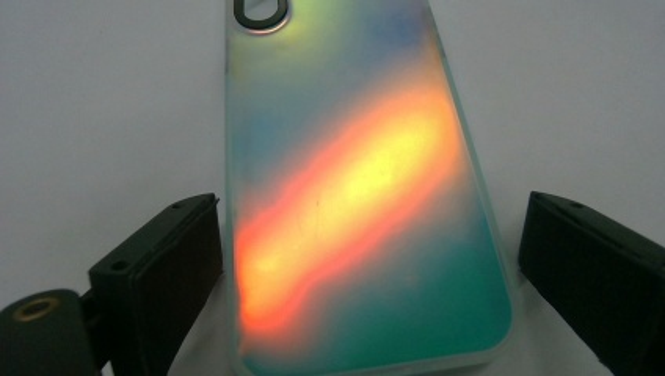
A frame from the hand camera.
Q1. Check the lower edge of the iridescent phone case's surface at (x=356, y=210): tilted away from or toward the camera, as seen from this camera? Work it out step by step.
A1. Normal (right, down, forward): x=-0.02, y=-0.32, z=-0.95
Result: toward

